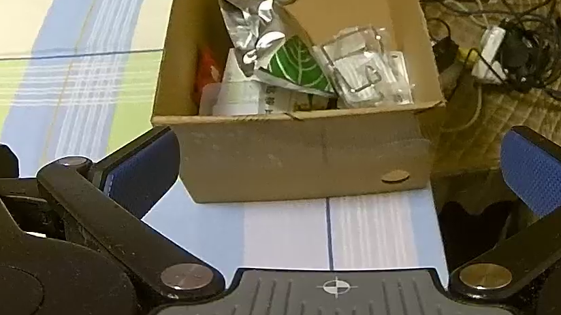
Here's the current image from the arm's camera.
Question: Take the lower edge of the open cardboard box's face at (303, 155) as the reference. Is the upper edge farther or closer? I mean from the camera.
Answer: Closer.

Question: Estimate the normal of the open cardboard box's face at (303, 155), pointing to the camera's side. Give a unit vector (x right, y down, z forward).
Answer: (0.00, 0.86, -0.52)

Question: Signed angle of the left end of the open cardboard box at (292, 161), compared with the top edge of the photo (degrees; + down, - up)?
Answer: 2

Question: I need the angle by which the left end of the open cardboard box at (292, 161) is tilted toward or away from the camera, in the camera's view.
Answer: 3 degrees away from the camera.

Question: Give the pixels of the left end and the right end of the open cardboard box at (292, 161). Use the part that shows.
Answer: (152, 162) and (432, 151)

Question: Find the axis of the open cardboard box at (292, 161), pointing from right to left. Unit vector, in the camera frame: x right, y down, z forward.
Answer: (-1.00, 0.04, 0.07)

